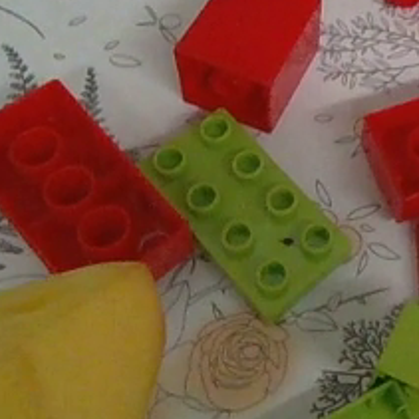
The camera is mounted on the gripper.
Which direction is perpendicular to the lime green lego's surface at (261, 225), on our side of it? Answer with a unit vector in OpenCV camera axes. (-0.09, -0.37, -0.92)
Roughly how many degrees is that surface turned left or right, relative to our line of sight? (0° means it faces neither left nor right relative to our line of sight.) 2° left
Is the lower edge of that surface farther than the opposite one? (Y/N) N
